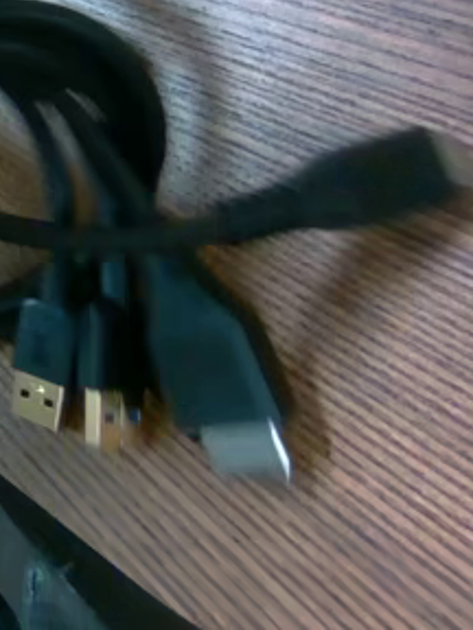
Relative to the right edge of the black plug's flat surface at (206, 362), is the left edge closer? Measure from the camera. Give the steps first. Normal (right, down, forward): (-0.22, -0.04, -0.97)
Result: No.
